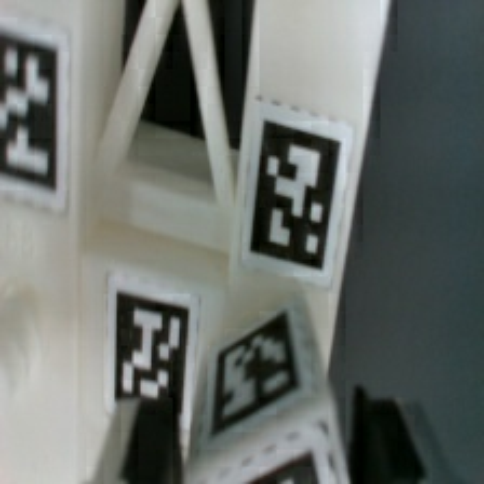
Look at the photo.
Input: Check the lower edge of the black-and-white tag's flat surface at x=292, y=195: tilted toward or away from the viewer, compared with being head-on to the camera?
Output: away
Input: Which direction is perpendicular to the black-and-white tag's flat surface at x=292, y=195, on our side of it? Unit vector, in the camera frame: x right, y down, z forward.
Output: x=-0.02, y=0.32, z=-0.95
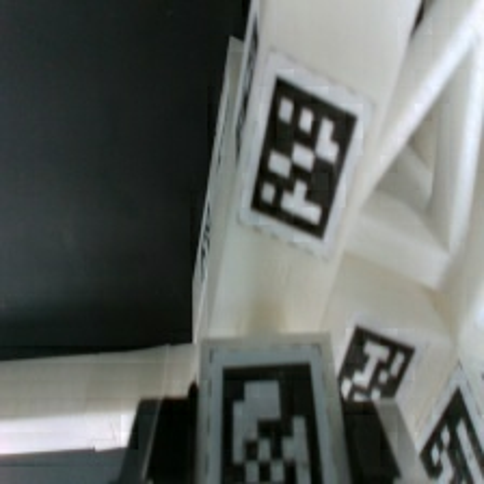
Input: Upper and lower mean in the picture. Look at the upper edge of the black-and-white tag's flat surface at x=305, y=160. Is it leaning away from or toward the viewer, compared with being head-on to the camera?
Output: toward
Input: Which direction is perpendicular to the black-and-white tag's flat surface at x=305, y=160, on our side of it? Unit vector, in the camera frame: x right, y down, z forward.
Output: x=-0.02, y=0.59, z=-0.80
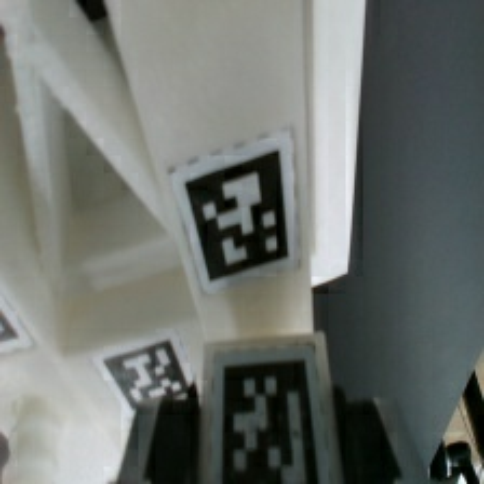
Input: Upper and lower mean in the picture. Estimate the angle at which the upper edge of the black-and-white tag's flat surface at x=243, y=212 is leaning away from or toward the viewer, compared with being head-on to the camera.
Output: 48° toward
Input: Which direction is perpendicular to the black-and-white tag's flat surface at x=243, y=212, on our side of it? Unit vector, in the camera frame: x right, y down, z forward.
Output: x=0.07, y=0.77, z=-0.64
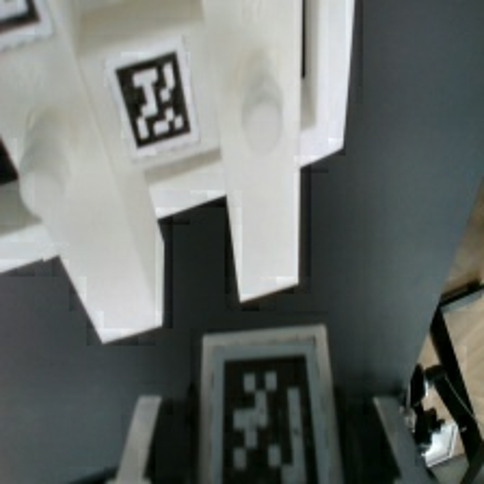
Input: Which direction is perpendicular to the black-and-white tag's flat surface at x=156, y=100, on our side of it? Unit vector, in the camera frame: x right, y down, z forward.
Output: x=0.17, y=0.74, z=-0.65
